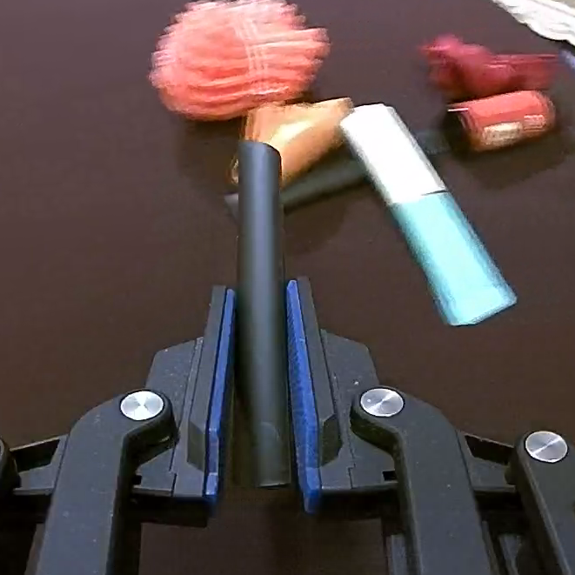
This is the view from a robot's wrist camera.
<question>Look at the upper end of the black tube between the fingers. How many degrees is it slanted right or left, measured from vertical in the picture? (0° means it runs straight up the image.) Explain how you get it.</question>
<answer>Ends: upper (x=259, y=140); lower (x=264, y=486)
Result: 1° left.</answer>
